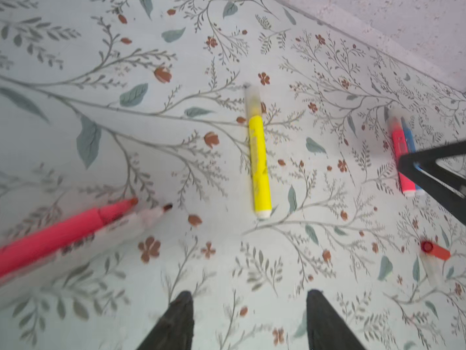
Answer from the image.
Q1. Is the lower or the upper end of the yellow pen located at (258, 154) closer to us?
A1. The lower end

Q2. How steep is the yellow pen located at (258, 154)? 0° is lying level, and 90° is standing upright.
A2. 2 deg

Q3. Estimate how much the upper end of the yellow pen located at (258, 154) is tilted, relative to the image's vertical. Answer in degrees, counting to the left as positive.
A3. 5

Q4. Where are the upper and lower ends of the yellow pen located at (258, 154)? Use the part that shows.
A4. (252, 86) and (263, 218)

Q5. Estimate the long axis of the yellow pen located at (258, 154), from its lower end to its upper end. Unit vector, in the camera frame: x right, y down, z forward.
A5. x=-0.05, y=-0.94, z=0.34

